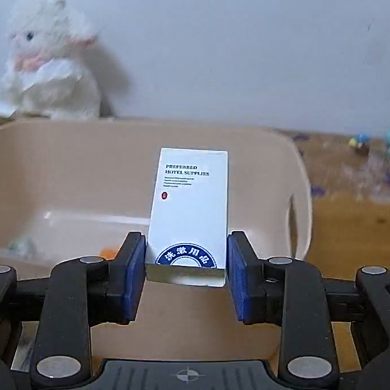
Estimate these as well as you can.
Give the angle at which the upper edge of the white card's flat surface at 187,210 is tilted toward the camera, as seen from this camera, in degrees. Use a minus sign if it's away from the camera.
-33
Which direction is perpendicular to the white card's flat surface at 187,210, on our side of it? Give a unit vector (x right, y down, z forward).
[0.01, -0.57, -0.82]
